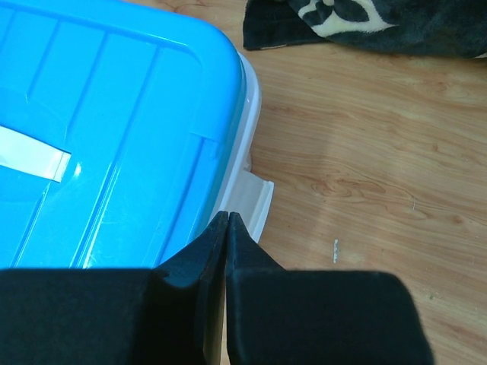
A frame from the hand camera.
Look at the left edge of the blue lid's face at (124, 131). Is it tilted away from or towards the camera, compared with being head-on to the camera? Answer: away from the camera
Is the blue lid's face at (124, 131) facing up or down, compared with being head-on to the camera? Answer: up
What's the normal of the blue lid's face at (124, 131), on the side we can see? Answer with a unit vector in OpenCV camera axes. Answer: [-0.19, -0.13, -0.97]
